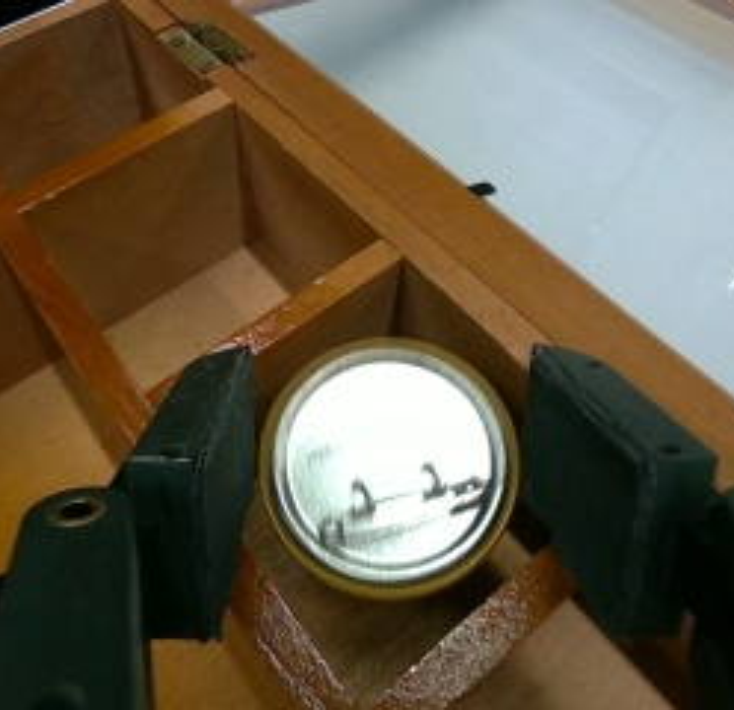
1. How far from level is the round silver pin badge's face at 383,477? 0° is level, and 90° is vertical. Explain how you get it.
Normal (right, down, forward): x=0.03, y=-0.40, z=-0.92
Up: x=-0.01, y=-0.52, z=-0.85
Result: 8°
